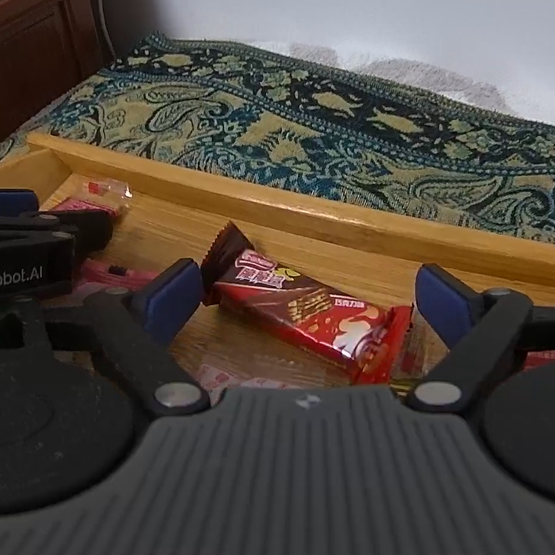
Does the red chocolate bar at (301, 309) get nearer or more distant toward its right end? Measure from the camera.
nearer
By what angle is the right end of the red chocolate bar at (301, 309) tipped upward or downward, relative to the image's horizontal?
28° downward
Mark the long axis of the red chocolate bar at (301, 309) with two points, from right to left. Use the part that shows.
(400, 357) and (205, 255)
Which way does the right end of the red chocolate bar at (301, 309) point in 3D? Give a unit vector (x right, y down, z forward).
x=0.80, y=0.42, z=-0.42
